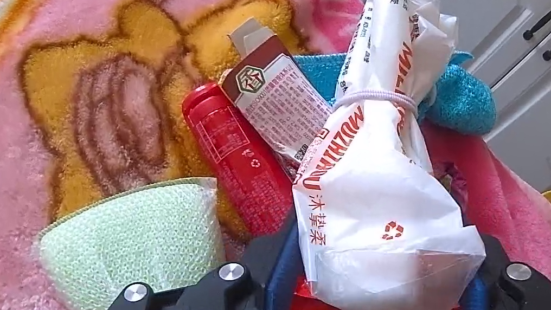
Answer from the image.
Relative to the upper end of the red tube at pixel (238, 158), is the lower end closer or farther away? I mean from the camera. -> closer
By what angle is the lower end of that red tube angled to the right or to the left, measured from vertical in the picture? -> right by 33 degrees
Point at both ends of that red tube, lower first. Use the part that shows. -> (285, 224) and (196, 88)
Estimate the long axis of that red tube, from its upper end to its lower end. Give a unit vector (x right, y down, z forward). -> (0.56, 0.79, -0.24)
